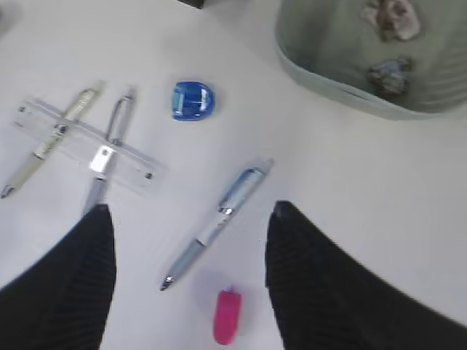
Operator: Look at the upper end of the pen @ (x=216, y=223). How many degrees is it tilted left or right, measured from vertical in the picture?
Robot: 38° right
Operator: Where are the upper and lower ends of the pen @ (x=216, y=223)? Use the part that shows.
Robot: (x=267, y=158) and (x=163, y=292)
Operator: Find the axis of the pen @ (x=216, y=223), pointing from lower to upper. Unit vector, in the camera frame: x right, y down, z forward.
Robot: [0.62, -0.79, 0.02]
